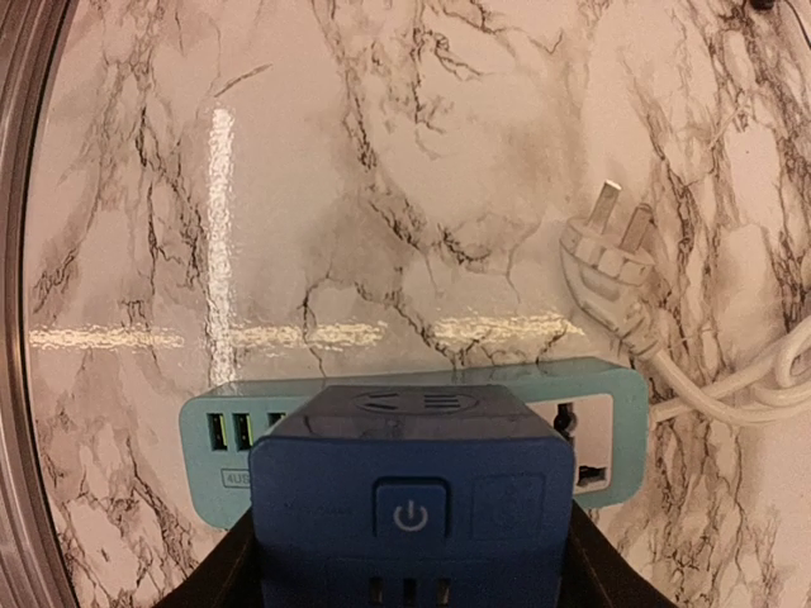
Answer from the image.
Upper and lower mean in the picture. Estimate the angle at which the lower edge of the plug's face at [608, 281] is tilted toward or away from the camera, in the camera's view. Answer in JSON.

{"direction": "toward", "degrees": 3}

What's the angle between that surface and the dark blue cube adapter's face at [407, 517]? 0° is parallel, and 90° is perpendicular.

0 deg

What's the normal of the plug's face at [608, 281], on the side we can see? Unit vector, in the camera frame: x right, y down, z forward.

x=-0.03, y=0.00, z=-1.00

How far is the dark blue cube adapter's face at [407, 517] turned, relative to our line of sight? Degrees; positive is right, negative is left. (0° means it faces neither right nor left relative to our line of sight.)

-2

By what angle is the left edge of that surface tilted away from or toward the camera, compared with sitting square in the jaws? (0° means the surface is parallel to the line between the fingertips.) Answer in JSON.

{"direction": "away", "degrees": 3}

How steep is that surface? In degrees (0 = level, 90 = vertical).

1 deg

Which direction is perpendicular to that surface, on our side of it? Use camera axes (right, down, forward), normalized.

x=-0.03, y=0.00, z=-1.00

